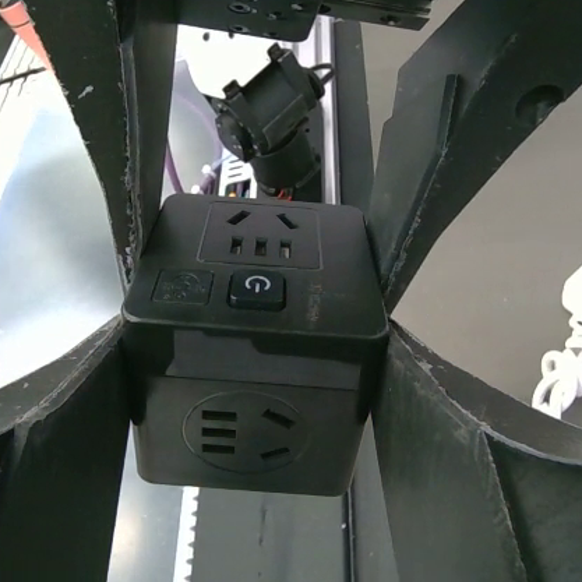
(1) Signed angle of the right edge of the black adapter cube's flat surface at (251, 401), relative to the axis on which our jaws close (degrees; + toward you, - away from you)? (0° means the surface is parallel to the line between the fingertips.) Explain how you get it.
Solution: Normal (right, down, forward): [0.00, 0.59, -0.80]
Line between the fingertips: [1.00, 0.01, 0.05]
Result: 2
